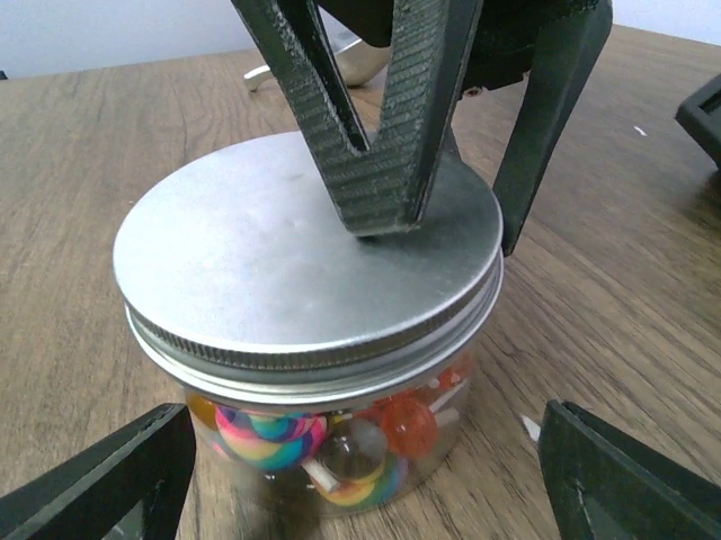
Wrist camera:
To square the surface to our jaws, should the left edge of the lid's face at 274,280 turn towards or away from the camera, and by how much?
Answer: 0°
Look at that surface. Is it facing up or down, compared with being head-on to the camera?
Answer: Up
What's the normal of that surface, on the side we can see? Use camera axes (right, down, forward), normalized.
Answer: x=-0.01, y=-0.77, z=-0.63
